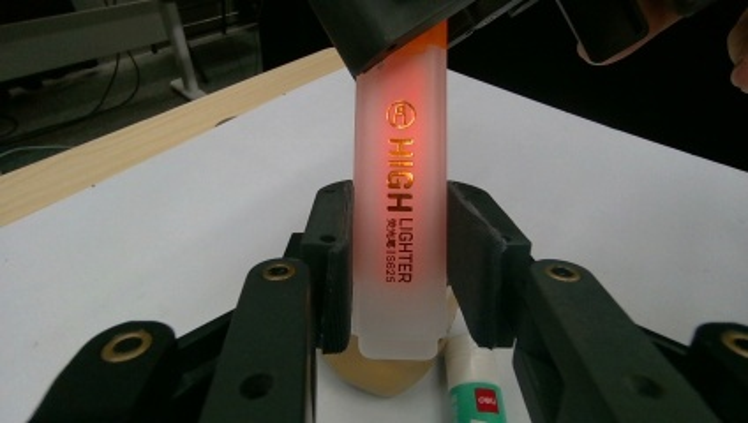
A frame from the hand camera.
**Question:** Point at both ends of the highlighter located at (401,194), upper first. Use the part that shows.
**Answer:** (401,22) and (401,360)

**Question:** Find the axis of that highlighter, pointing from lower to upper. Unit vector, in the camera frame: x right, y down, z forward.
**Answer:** x=0.00, y=-1.00, z=0.03

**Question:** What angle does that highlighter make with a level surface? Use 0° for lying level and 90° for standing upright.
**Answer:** 44 deg

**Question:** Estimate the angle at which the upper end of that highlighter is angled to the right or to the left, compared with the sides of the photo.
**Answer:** 0 deg

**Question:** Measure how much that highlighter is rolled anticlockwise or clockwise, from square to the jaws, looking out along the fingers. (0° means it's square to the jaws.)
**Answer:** 0 deg

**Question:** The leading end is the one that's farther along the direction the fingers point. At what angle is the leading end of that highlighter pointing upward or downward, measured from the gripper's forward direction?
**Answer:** 71 deg upward

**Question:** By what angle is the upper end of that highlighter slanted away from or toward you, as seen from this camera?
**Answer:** 5 deg away from me

